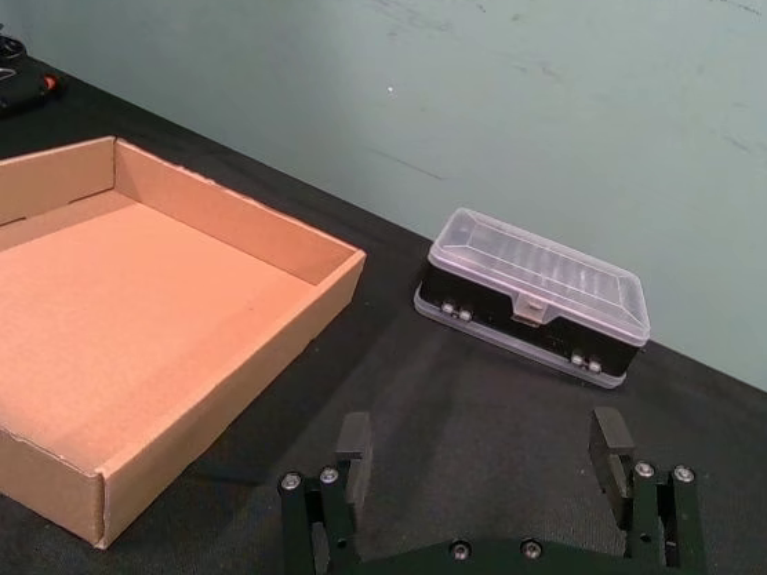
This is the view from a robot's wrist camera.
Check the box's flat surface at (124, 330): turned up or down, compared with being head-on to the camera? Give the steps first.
Normal (right, down, forward): [0.26, -0.80, -0.54]
Result: Up.
